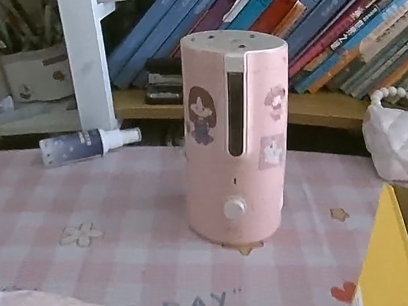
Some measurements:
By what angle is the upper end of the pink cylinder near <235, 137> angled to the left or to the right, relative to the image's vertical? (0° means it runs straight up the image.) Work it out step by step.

Ends: upper <231, 31>; lower <232, 245>
Result: to the left by 1°

